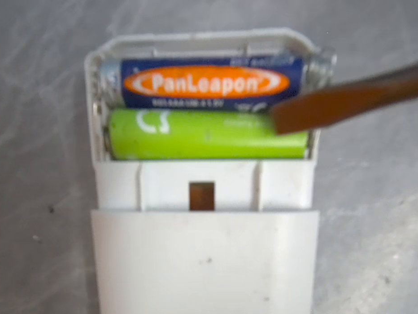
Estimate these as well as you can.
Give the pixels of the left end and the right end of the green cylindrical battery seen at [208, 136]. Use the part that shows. [108, 133] and [307, 140]
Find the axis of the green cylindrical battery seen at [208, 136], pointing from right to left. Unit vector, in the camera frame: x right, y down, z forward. x=-1.00, y=-0.03, z=0.03
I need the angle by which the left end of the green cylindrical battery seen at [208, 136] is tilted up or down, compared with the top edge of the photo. Up by 2 deg.
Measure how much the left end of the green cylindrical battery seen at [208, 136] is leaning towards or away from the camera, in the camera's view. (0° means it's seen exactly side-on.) Away by 2 deg.
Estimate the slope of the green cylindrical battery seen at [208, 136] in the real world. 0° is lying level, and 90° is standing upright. 4 deg.
